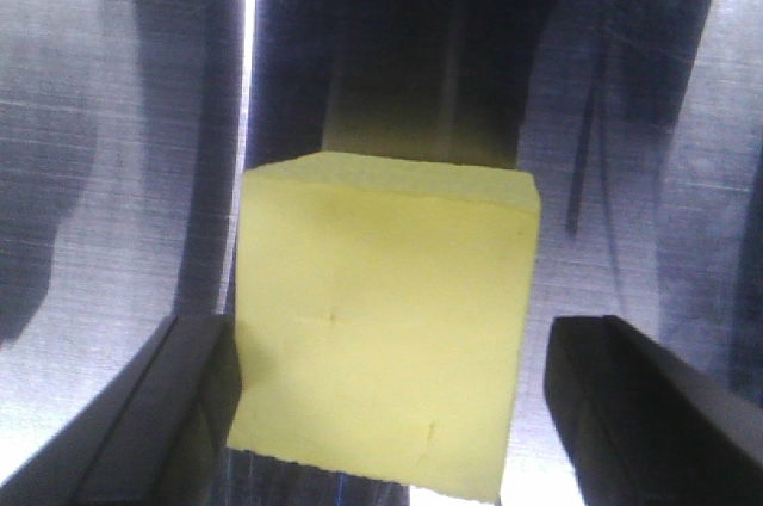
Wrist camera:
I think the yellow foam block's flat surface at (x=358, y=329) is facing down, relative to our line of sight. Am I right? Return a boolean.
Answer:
true
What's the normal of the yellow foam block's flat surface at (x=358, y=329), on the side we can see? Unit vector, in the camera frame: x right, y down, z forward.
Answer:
x=-0.07, y=0.21, z=-0.98
